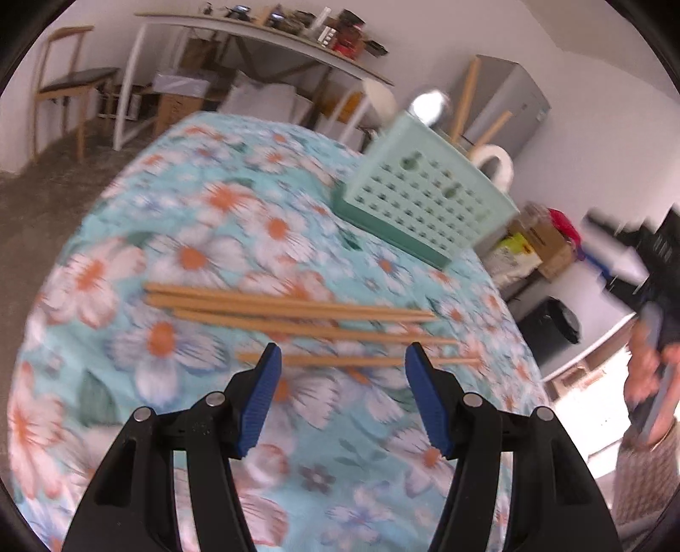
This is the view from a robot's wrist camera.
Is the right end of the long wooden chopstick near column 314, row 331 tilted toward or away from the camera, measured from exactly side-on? away
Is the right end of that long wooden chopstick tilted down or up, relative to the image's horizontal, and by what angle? down by 6°
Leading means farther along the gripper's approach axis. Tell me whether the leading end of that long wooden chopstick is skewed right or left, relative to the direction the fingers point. right
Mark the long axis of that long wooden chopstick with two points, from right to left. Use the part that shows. column 458, row 340 and column 172, row 312
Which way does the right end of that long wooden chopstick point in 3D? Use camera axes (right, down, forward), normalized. [0.84, 0.19, 0.51]
